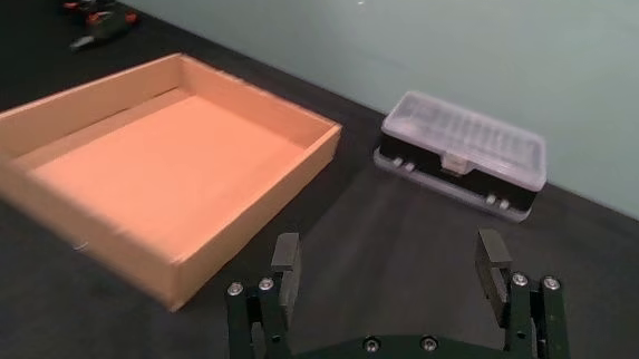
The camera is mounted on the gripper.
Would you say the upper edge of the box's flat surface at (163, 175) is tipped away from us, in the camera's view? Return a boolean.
True
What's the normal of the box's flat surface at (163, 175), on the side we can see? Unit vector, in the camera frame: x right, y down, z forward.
[0.17, -0.77, -0.62]
